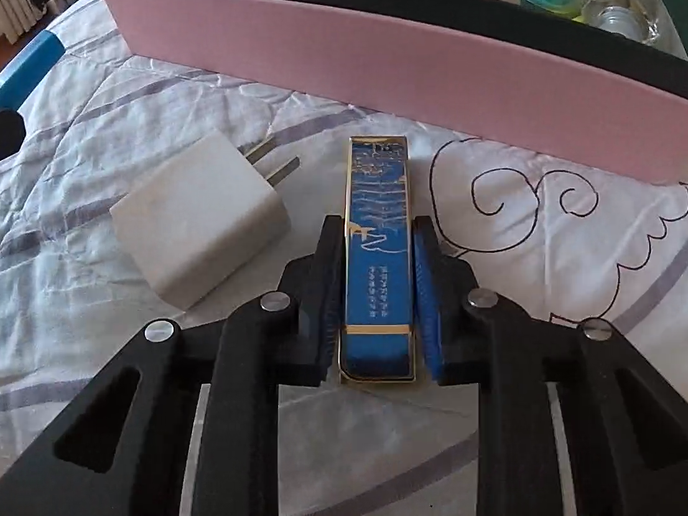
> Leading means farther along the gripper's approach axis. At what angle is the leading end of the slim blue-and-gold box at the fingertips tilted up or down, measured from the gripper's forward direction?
34° up
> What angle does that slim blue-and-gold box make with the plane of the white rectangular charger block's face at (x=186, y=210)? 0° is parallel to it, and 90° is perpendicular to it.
6°
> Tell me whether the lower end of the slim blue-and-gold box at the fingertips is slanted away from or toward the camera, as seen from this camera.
toward
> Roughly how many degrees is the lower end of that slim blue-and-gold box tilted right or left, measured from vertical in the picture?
1° right
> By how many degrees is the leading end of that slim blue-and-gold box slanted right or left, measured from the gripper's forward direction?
0°
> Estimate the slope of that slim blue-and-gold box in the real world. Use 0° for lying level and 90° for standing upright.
3°
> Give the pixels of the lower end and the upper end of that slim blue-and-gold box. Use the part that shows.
(x=382, y=381) and (x=379, y=136)
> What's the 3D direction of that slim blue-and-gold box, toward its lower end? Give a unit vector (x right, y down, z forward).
(-0.04, 0.92, -0.38)
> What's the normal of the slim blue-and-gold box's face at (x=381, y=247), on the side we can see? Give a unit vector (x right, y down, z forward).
(-0.08, -0.38, -0.92)
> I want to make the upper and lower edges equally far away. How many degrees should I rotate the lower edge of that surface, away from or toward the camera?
turn it 24° away from the camera
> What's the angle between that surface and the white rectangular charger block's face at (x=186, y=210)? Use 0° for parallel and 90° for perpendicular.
8°
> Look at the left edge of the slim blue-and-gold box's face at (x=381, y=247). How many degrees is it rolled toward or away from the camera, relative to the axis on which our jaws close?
1° away
